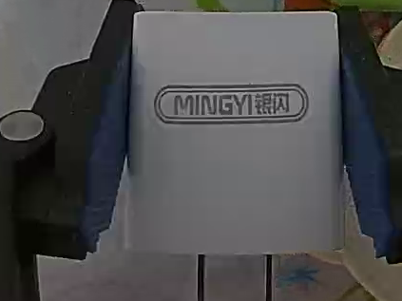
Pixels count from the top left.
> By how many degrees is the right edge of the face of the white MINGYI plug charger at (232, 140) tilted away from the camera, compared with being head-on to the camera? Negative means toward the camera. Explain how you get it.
Normal (right, down, forward): (-0.05, -0.04, -1.00)
Result: 0
